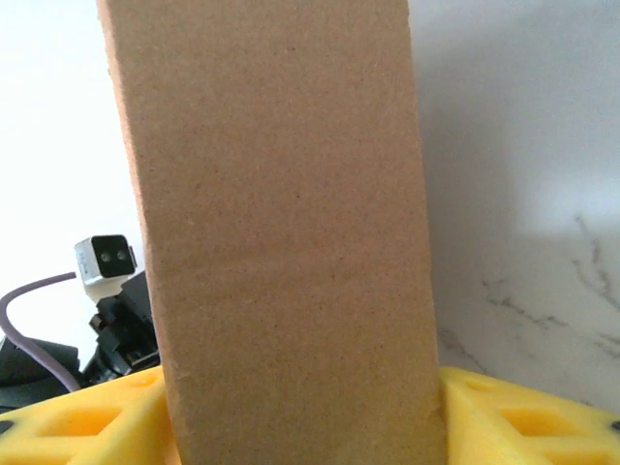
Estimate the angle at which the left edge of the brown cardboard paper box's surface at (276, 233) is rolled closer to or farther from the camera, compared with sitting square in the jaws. 14° closer.
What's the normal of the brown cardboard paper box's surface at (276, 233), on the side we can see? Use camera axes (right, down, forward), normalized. [0.22, 0.06, -0.97]
